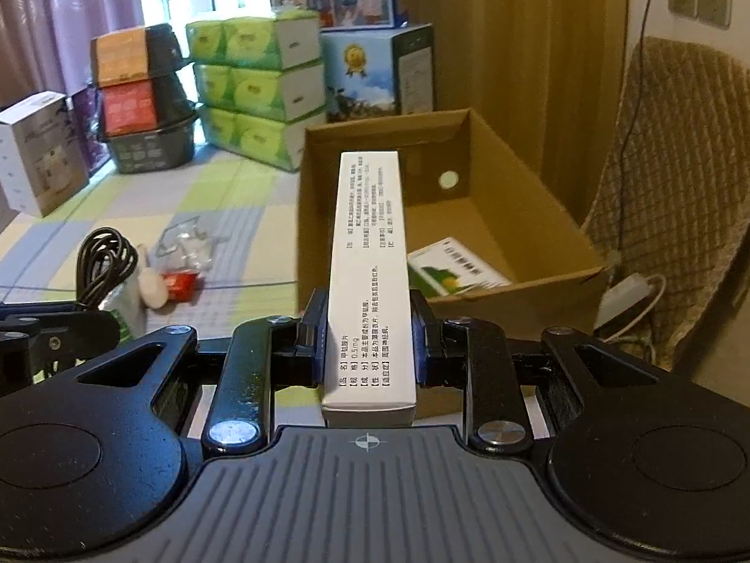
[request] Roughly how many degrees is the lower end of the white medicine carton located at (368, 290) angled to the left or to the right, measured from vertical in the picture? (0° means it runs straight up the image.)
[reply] 0 degrees
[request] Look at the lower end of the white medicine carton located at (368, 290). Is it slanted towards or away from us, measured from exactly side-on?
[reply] Towards us
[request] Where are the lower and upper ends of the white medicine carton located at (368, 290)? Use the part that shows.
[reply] (369, 427) and (368, 151)
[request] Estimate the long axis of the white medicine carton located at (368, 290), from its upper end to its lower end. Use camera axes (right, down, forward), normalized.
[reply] x=0.01, y=0.74, z=-0.67
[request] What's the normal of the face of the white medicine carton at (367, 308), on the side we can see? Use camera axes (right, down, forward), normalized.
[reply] x=-0.01, y=-0.67, z=-0.74
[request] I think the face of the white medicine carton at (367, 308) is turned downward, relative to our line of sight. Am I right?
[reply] No
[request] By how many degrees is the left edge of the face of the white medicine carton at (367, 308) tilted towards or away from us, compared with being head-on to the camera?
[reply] Away from us by 2 degrees
